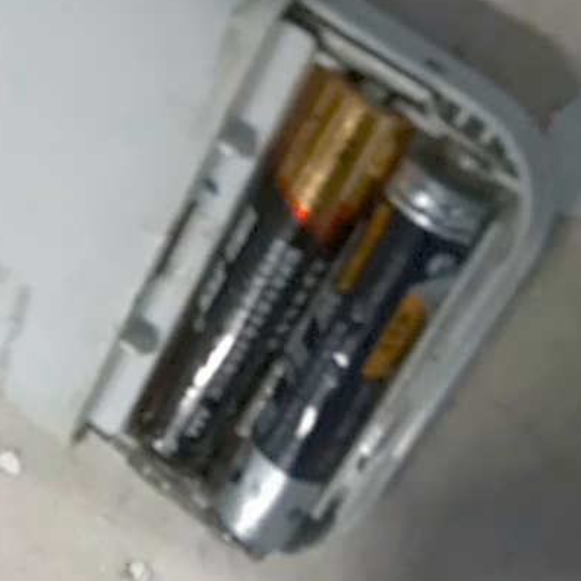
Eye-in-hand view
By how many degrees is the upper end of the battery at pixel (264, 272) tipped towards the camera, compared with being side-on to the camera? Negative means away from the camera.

23

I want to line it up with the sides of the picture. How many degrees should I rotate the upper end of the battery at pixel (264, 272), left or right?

turn it left by 29°

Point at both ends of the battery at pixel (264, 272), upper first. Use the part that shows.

(367, 88) and (162, 458)

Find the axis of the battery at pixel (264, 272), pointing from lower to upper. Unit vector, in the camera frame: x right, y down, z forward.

(0.48, -0.79, -0.38)

